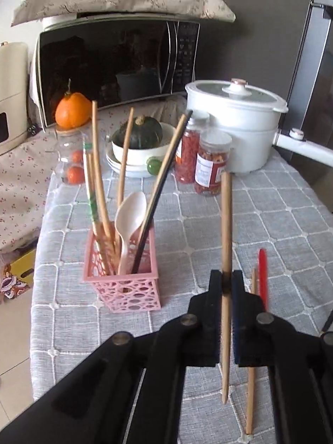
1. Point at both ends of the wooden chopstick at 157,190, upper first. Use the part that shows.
188,109 and 134,273
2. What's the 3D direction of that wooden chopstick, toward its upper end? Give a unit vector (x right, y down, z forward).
(0.30, -0.91, -0.28)
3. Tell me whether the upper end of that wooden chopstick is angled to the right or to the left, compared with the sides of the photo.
right
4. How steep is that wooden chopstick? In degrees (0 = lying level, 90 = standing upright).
55°
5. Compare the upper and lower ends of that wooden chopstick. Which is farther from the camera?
lower
